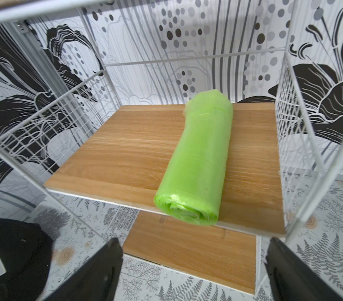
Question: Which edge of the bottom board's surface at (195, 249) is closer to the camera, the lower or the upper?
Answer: lower

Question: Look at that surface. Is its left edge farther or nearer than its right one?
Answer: farther

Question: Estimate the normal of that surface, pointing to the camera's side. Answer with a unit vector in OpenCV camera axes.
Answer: (-0.25, -0.70, -0.67)

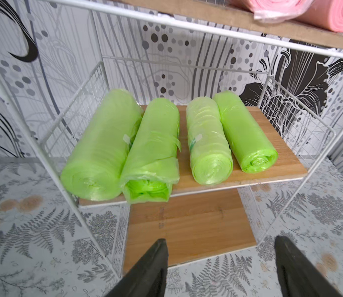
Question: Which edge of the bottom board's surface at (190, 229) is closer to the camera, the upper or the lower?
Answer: lower

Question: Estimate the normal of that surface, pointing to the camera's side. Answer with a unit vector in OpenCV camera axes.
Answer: (-0.01, -0.73, -0.69)

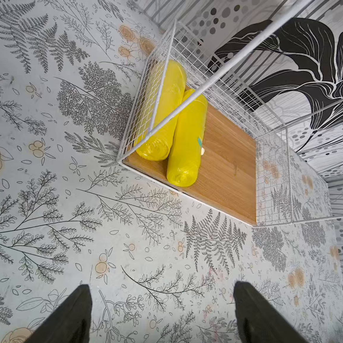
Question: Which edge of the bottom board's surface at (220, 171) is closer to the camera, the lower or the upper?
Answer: lower

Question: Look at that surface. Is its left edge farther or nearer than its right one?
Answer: nearer

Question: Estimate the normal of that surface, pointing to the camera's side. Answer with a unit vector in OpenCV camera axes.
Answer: (0.59, -0.28, -0.76)

